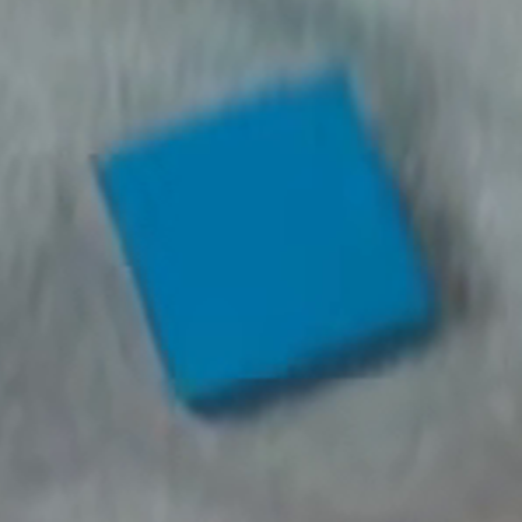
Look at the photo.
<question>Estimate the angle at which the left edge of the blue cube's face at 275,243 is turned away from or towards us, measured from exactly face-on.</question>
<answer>5 deg away from us</answer>
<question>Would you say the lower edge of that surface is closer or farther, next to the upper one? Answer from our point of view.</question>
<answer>Closer</answer>
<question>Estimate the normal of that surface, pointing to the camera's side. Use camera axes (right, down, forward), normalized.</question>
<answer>x=-0.10, y=-0.16, z=-0.98</answer>
